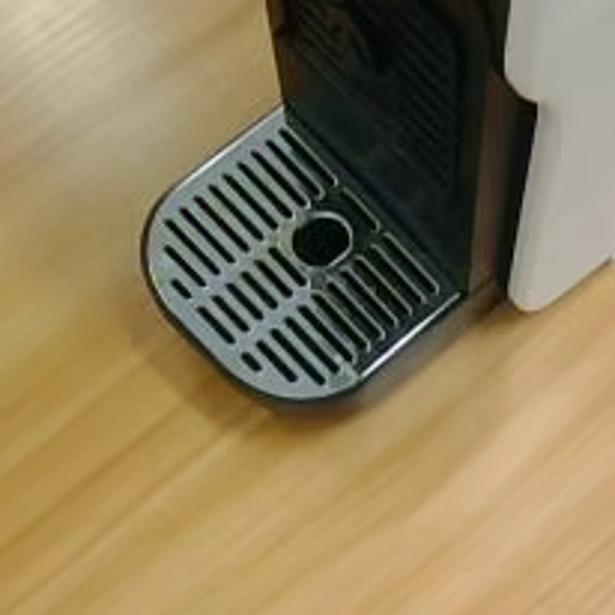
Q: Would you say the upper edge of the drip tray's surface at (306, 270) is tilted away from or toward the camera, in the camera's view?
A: away from the camera
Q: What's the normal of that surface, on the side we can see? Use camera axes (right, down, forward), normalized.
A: [-0.05, -0.51, -0.86]
